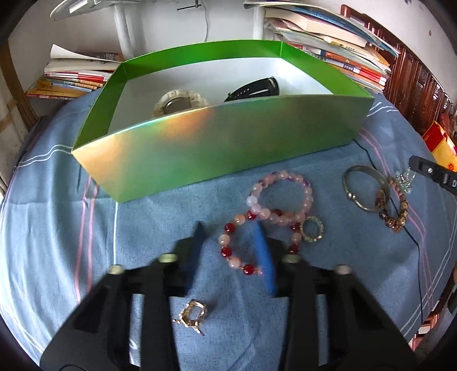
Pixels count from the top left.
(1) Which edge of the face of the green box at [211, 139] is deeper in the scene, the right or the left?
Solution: right
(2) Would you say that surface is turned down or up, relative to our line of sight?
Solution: down
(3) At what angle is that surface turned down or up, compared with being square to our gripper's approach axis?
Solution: down by 42 degrees
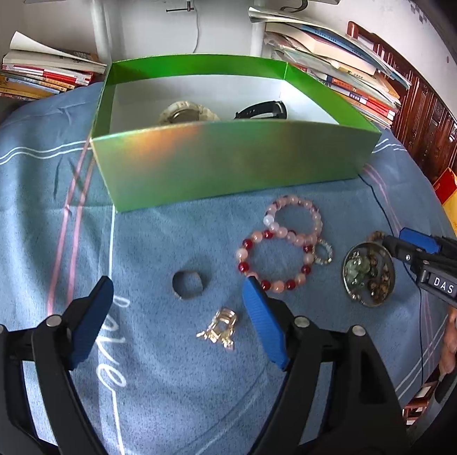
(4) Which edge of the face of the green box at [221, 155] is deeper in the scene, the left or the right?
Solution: right
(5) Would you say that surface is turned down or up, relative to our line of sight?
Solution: down
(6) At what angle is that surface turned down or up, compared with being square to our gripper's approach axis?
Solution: down by 42 degrees
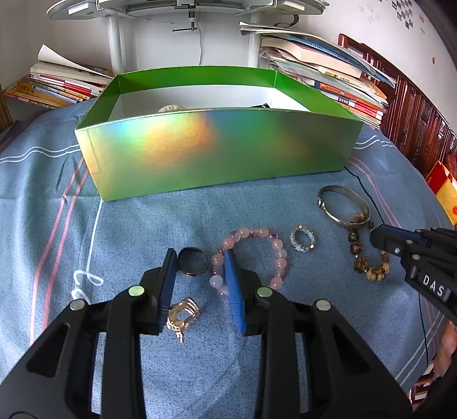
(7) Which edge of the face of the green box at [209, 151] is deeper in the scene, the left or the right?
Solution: right
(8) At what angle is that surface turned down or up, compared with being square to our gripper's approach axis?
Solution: down by 34 degrees
